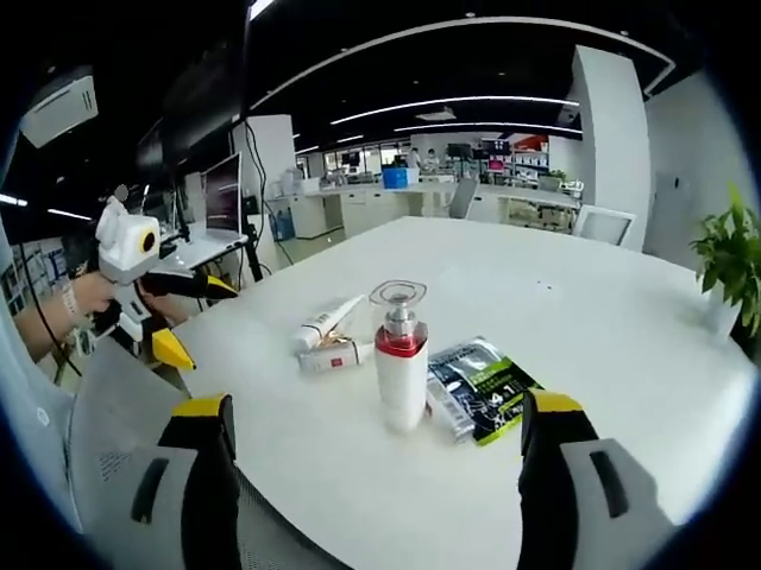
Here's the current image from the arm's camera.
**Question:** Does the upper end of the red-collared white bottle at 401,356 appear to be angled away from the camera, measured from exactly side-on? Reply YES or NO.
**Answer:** NO

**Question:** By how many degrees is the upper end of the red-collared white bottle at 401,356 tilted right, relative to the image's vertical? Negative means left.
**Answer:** -2

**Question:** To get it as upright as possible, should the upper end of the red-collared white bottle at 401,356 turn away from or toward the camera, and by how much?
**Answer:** turn it toward the camera by 7°

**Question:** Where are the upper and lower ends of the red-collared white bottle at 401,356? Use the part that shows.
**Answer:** 398,280 and 402,431

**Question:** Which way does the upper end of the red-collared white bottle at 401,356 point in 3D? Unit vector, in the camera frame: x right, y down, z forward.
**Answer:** [-0.07, -0.94, -0.33]

